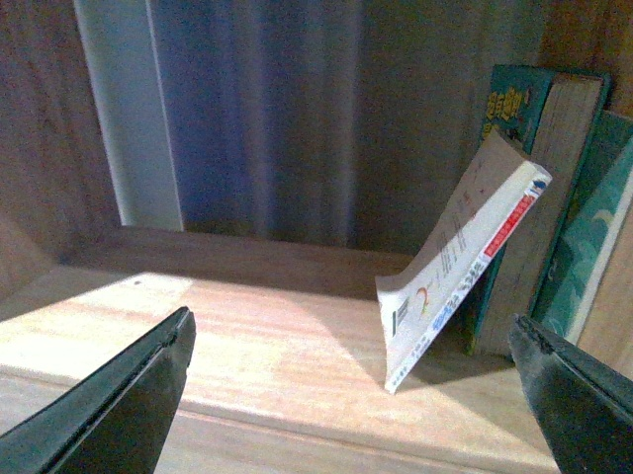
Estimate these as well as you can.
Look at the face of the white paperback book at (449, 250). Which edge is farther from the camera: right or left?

left

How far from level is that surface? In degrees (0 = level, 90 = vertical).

69 degrees

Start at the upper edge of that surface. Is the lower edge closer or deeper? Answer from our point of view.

closer

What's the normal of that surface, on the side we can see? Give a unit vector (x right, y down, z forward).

[-0.91, -0.42, 0.00]

